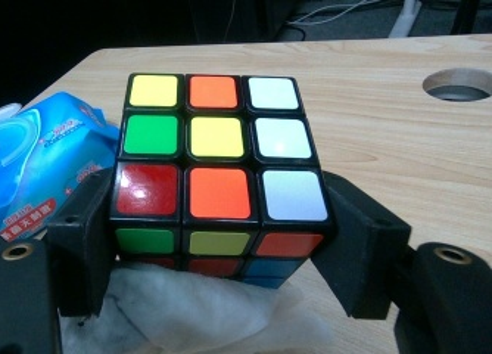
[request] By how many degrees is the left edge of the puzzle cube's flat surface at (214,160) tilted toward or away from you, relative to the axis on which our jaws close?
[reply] 1° toward
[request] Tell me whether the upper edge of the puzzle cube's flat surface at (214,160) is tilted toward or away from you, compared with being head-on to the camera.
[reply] Away
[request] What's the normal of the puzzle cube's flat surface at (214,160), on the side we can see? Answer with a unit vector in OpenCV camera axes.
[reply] (0.20, -0.51, -0.84)
